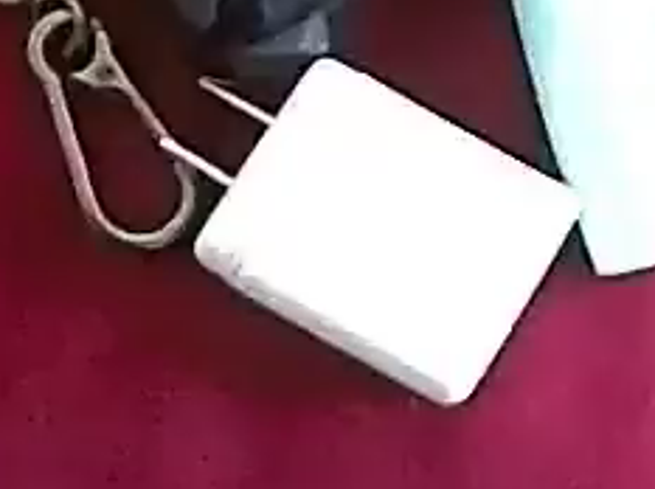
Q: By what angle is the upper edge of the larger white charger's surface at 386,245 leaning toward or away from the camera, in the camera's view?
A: Away from the camera by 5 degrees
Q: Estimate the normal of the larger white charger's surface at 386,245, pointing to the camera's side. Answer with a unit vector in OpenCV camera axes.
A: (-0.01, -0.09, -1.00)
